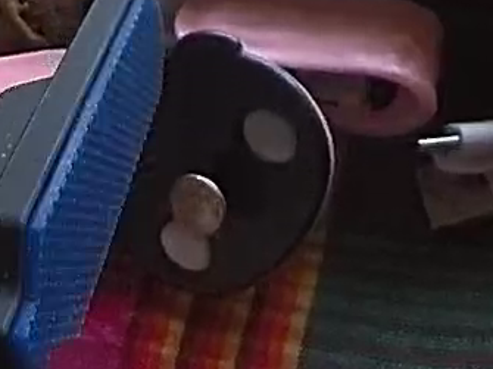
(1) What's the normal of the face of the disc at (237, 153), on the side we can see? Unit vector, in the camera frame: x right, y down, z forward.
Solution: (-0.33, 0.23, -0.92)
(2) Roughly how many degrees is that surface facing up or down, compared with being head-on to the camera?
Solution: 12° down.
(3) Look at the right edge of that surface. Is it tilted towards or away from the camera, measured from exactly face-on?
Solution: Towards.
